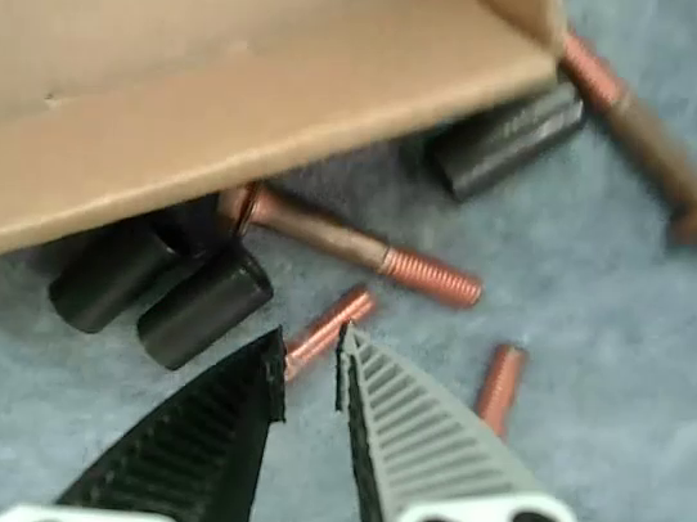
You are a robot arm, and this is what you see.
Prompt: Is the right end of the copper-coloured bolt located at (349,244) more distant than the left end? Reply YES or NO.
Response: YES

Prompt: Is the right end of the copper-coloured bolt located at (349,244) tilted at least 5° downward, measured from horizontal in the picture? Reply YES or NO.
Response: YES

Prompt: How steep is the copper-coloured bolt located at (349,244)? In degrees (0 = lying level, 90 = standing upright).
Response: 4°

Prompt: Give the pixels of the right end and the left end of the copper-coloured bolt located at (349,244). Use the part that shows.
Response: (479,299) and (223,190)

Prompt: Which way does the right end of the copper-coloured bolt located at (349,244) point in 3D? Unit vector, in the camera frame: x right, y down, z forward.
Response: x=0.89, y=0.38, z=0.24

